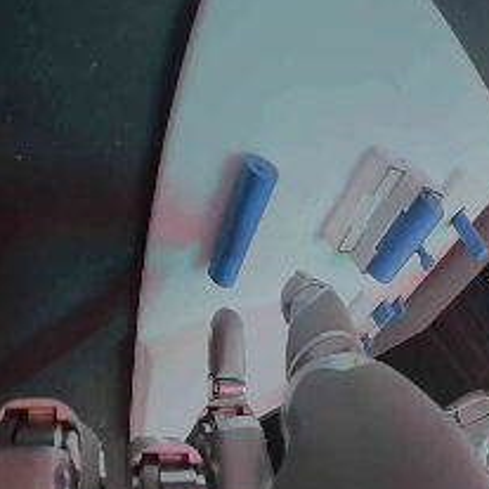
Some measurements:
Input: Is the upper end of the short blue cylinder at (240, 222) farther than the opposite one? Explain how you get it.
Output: Ends: upper (265, 160); lower (217, 284)
Axis, lower to upper (right, down, forward): x=0.37, y=-0.74, z=-0.56
Result: nope
